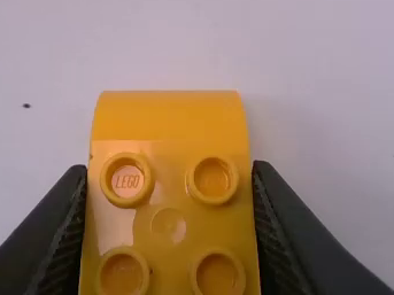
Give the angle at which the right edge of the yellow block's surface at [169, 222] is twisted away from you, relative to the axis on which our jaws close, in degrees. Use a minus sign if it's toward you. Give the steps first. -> Normal (right, down, forward): (0.03, -0.18, -0.98)
Line between the fingertips: (1.00, -0.02, 0.05)
Result: -1
